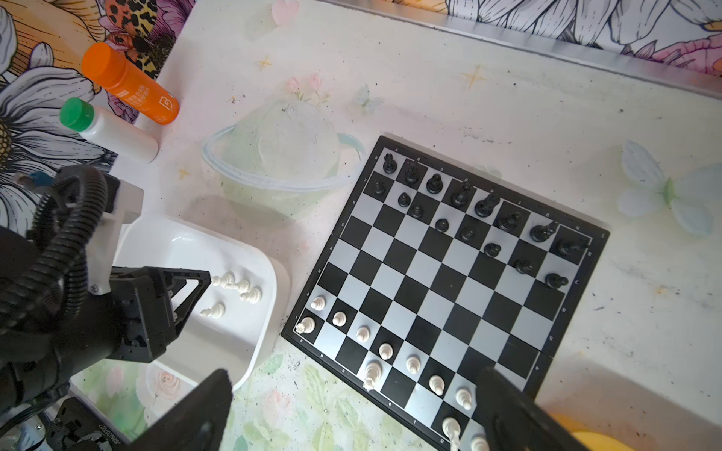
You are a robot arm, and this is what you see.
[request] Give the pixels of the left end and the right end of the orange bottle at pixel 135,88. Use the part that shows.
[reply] 85,52 and 176,117
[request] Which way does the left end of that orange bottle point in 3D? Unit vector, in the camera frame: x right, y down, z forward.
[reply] x=-0.18, y=-0.21, z=-0.96
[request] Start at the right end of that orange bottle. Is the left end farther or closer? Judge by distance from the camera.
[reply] closer
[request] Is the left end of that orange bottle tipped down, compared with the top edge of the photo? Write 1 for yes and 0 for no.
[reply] 0
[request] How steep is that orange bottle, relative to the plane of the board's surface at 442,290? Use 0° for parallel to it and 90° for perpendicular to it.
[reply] 90°
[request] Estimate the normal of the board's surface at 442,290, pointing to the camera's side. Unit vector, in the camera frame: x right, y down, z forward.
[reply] x=-0.18, y=-0.20, z=-0.96
